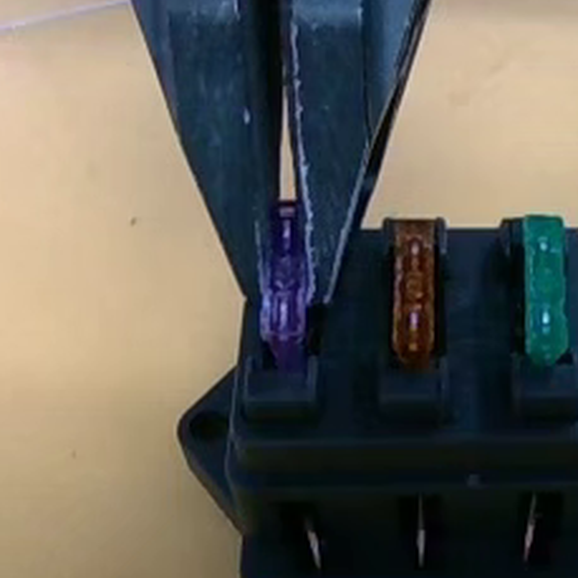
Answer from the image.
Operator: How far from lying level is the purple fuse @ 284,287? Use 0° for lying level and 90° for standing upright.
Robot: 24°.
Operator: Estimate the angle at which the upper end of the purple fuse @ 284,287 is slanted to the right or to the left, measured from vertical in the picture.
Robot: 0°.
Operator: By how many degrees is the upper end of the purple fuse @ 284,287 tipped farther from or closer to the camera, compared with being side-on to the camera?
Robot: 19° farther.
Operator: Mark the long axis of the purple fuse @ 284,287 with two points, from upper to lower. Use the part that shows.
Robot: 285,202 and 284,369
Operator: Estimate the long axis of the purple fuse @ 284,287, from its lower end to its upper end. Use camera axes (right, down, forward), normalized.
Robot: (0.03, -0.94, 0.33)
